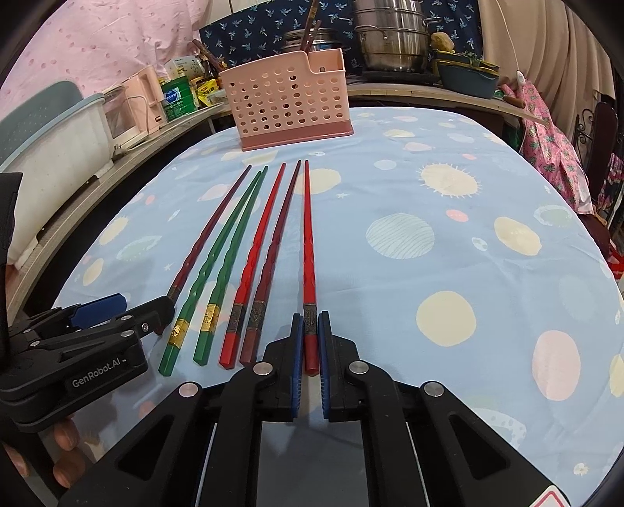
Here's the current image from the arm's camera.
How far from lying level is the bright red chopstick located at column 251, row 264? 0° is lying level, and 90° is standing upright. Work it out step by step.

Ends: upper column 284, row 163; lower column 226, row 368
Axis, lower to upper (right, down, forward): (0.05, -0.70, 0.71)
Up: (-0.17, -0.70, -0.70)
Result: 1 deg.

